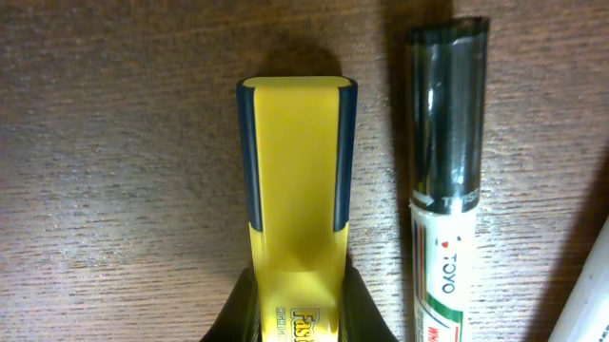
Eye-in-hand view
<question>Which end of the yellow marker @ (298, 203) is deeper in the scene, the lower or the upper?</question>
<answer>Lower.</answer>
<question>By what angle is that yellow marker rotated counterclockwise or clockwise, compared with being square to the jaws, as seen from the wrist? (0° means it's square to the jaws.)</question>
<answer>2° counterclockwise.</answer>
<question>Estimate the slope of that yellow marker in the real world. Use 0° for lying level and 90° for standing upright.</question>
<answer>4°.</answer>
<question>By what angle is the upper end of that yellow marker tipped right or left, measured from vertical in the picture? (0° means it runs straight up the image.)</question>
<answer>3° left.</answer>
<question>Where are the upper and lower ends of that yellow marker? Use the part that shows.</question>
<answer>(292, 77) and (304, 341)</answer>
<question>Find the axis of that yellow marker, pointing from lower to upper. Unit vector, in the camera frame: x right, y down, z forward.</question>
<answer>x=-0.03, y=-0.91, z=-0.41</answer>
